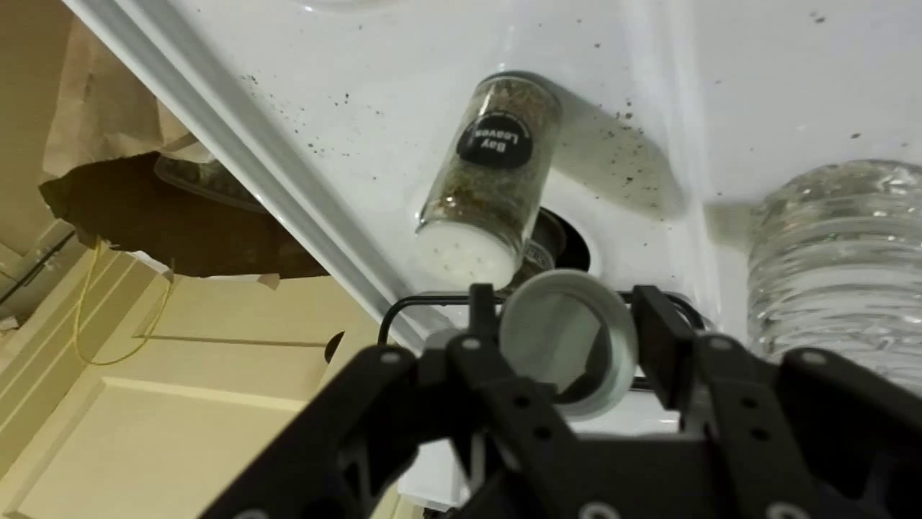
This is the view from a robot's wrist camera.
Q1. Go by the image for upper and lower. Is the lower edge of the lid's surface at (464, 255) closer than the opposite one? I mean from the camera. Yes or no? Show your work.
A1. Normal (right, down, forward): (-0.28, 0.76, -0.59)
Result: no

